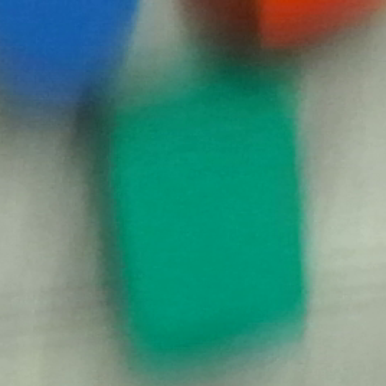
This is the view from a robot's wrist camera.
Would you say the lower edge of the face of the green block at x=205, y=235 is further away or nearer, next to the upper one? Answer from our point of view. Further away.
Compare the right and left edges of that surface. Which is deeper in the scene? The right edge.
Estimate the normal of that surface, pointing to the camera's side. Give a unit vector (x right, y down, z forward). [0.22, 0.28, -0.94]
